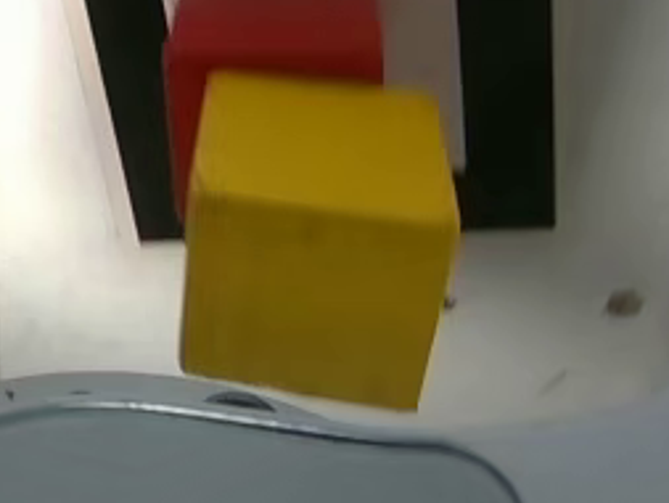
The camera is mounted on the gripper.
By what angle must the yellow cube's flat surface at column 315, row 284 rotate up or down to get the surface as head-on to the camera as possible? Turn it 38° up.
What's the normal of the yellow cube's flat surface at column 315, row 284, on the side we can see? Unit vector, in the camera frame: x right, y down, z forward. x=0.00, y=0.60, z=-0.80
